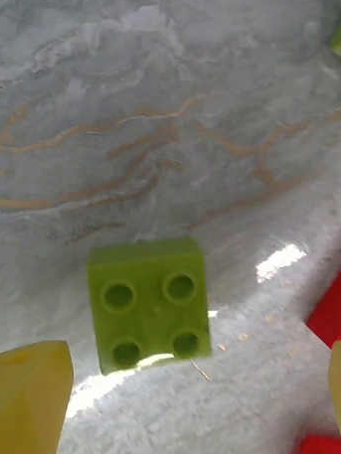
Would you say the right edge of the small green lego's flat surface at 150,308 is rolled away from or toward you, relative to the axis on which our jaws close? Away from me.
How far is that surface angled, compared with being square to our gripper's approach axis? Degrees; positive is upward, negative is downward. 18
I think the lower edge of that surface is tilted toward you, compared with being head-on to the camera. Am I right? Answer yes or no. No.
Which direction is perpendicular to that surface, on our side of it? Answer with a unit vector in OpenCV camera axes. x=0.10, y=0.15, z=-0.98
